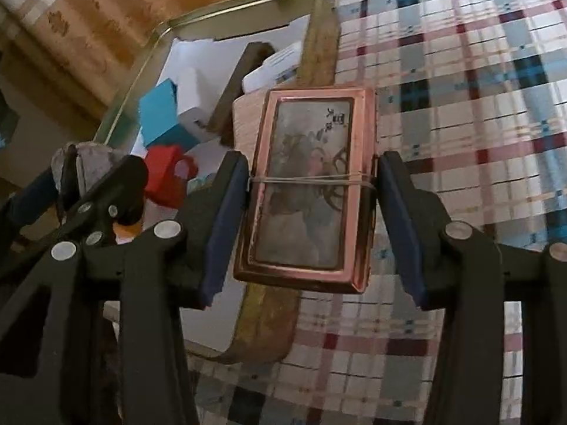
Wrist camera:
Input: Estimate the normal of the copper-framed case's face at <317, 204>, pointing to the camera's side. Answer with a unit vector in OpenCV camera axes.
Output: (-0.18, -0.26, -0.95)
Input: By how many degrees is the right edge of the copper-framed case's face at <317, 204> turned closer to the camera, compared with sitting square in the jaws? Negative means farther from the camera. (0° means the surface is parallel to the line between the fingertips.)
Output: 7
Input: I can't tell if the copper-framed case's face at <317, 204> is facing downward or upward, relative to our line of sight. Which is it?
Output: upward
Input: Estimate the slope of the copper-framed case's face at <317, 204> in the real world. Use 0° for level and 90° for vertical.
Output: 21 deg
